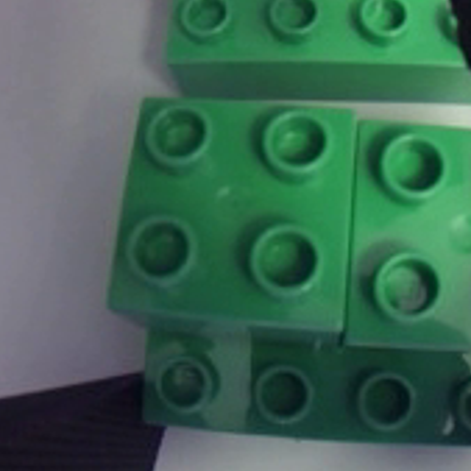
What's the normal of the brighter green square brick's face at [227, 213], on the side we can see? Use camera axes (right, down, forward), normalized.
x=-0.20, y=-0.26, z=-0.94
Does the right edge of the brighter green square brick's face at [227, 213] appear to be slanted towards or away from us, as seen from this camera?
towards
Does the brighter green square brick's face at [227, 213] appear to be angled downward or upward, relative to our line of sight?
up
